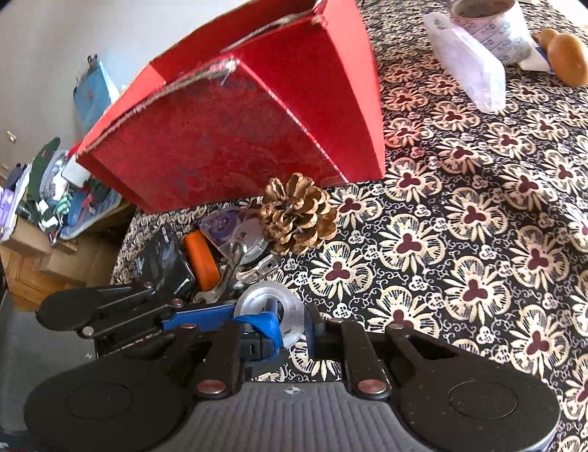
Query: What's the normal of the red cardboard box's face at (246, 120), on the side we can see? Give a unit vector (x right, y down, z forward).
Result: [-0.16, 0.88, -0.45]
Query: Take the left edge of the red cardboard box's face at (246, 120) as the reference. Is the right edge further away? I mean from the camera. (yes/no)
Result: no
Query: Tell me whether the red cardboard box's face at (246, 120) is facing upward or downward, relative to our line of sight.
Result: down
